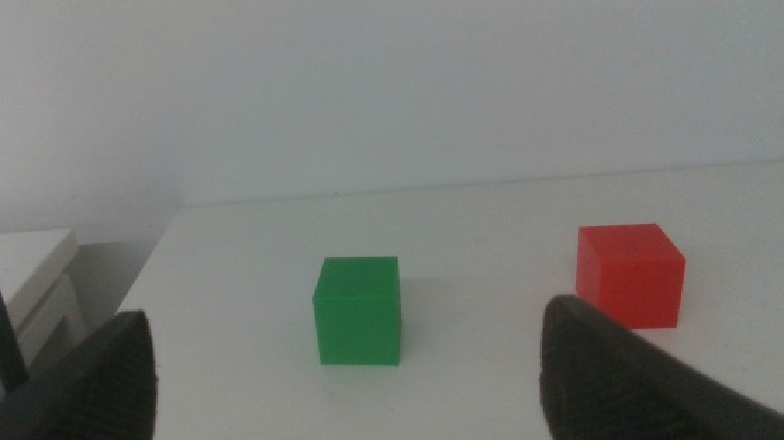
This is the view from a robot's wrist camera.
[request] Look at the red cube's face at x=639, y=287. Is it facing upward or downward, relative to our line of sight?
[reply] Down.
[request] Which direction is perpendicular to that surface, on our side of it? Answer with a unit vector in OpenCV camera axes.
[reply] x=-0.03, y=0.47, z=-0.88
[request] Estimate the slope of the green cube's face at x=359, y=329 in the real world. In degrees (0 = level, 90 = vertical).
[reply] 86 deg.
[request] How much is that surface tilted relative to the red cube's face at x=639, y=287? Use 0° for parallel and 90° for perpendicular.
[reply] 3 deg.
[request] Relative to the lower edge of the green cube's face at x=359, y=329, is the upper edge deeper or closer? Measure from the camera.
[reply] Closer.
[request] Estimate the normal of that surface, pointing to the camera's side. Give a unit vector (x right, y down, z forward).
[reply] x=-0.03, y=0.51, z=-0.86
